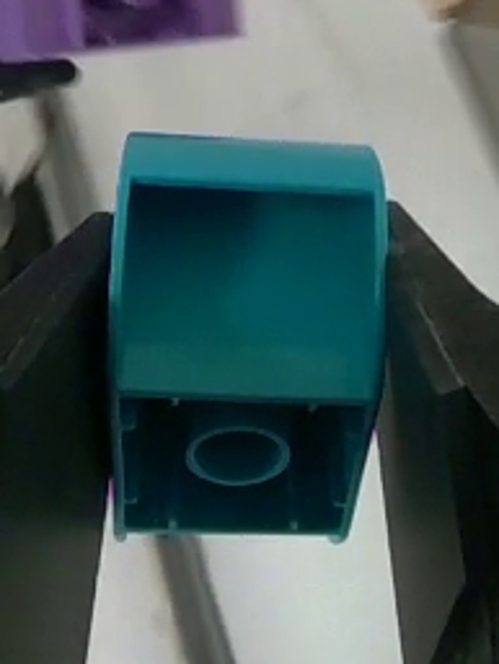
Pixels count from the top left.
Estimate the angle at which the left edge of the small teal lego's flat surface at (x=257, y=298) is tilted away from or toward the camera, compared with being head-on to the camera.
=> Away by 3°
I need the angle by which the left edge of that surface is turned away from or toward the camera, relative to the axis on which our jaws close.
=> Away by 1°
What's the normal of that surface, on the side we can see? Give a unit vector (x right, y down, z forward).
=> (-0.06, 0.02, -1.00)
